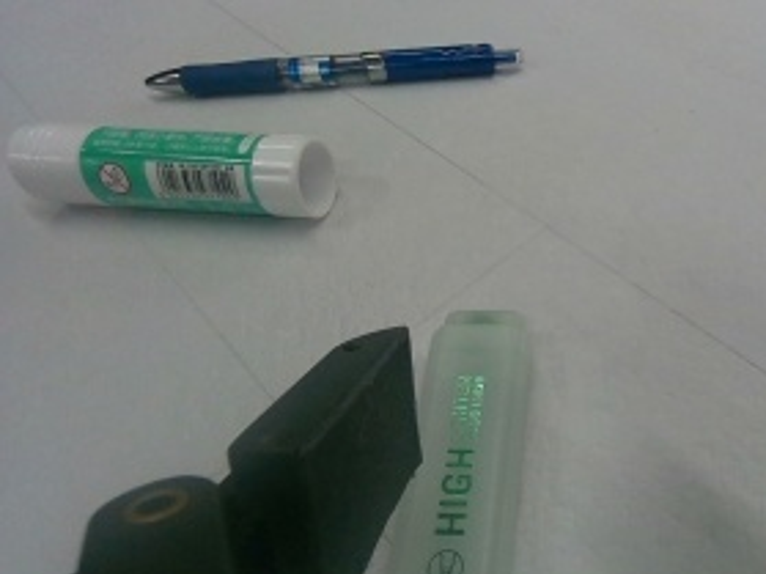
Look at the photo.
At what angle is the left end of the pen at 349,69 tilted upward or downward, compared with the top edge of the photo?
downward by 4 degrees
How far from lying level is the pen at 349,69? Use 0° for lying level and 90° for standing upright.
0 degrees
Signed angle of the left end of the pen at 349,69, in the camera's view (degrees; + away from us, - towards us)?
18
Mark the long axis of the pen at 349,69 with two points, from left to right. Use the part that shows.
147,84 and 520,56
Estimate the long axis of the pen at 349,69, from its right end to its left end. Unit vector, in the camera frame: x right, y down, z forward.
x=-0.95, y=0.09, z=0.29
